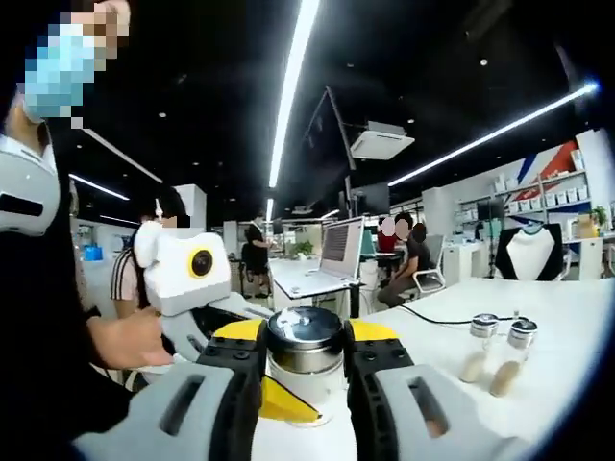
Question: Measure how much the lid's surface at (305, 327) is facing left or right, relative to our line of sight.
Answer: 0 deg

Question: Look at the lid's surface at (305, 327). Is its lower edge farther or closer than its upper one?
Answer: Closer

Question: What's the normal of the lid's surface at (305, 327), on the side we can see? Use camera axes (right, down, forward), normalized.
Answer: [0.00, -0.98, -0.17]

